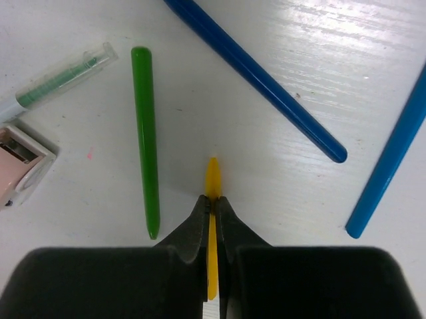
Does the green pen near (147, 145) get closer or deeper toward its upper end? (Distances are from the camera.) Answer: Closer.
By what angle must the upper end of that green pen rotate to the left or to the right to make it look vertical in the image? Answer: Turn it to the right by 4°.
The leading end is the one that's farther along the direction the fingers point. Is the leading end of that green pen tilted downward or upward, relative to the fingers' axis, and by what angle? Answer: Upward by 71°.
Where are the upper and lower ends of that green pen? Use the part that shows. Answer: (140, 47) and (154, 239)
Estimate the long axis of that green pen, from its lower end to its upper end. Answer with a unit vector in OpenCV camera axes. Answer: x=0.05, y=-0.88, z=-0.48
